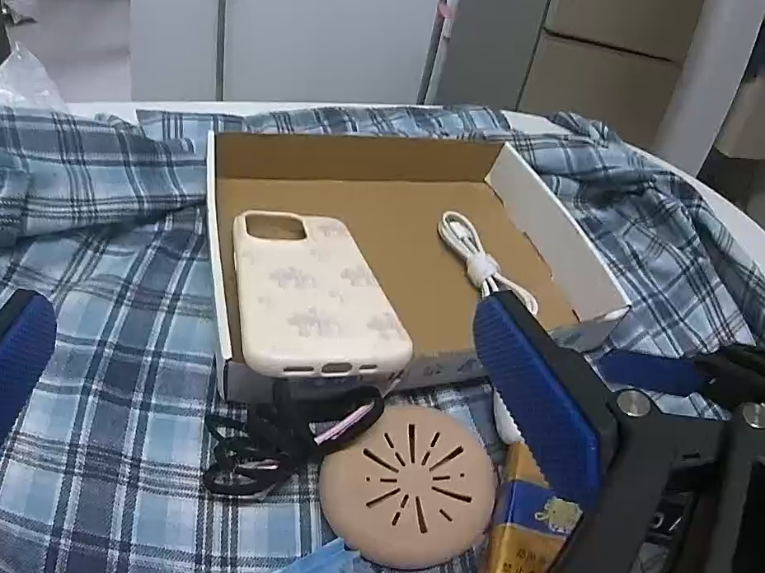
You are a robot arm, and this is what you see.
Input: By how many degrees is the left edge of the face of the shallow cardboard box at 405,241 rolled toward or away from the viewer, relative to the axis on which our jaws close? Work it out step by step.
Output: Normal (right, down, forward): (0.27, -0.66, -0.71)
Line between the fingertips: (0.97, -0.03, 0.24)
Result: toward the viewer by 6 degrees
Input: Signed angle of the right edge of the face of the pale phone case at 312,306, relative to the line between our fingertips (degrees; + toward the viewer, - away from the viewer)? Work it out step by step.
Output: Normal (right, down, forward): (0.18, -0.85, -0.49)
Line between the fingertips: (0.97, -0.03, 0.24)
Result: -4
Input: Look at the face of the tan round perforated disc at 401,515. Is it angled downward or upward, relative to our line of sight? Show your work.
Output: Normal (right, down, forward): (0.26, -0.67, -0.69)
Result: upward
